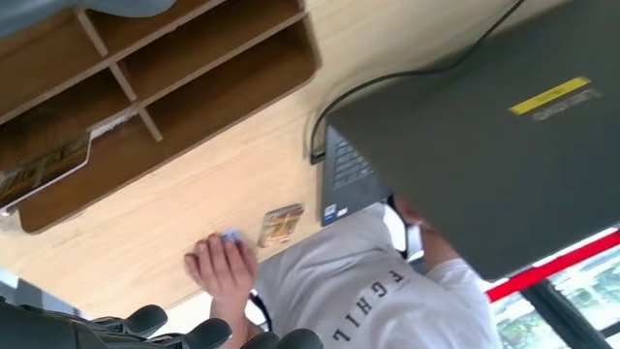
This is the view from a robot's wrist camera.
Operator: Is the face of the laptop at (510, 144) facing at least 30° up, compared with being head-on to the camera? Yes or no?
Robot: yes
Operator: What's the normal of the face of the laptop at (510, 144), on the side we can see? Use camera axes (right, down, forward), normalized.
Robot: (-0.08, -0.71, -0.70)
